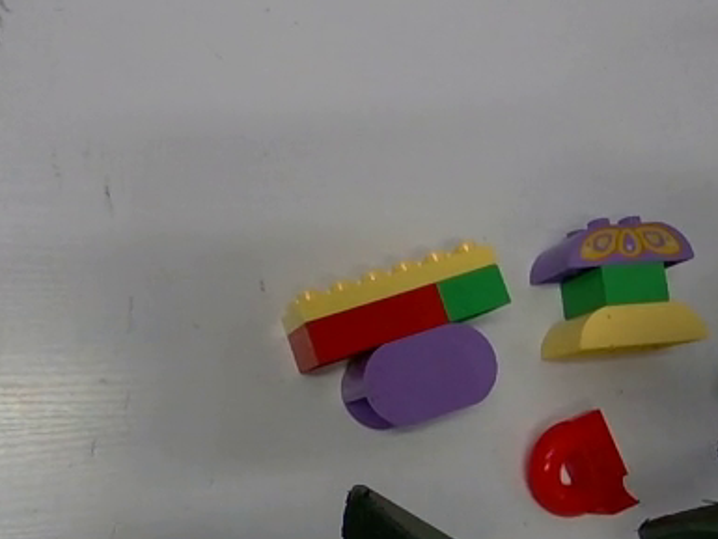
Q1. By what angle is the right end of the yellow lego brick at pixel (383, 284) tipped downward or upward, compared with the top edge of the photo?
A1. Upward by 17 deg.

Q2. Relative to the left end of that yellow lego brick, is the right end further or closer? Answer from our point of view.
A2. Further.

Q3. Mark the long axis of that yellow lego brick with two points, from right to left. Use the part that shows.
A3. (494, 249) and (280, 316)

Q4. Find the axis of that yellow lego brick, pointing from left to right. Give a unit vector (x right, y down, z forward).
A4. x=0.89, y=-0.26, z=0.37

